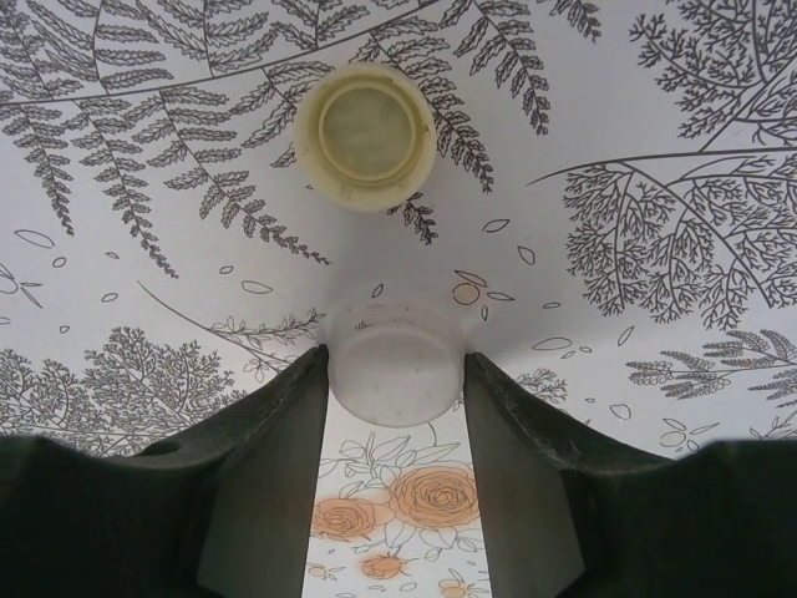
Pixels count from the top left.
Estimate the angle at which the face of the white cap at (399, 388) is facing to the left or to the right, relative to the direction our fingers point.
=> to the right by 3 degrees
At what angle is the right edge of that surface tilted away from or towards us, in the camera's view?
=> away from us by 4 degrees
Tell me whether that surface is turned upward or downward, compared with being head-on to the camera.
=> downward
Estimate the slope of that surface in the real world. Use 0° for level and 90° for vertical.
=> 5 degrees
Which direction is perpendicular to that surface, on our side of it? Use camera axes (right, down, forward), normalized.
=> [0.04, 0.58, -0.81]
